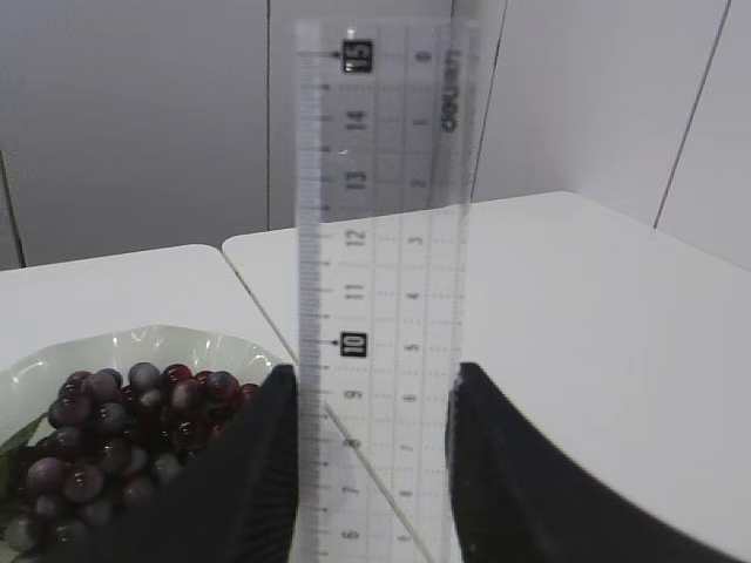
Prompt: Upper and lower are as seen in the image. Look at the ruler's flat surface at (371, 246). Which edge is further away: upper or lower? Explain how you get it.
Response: Normal (right, down, forward): x=-0.04, y=0.22, z=-0.97
Result: The lower edge.

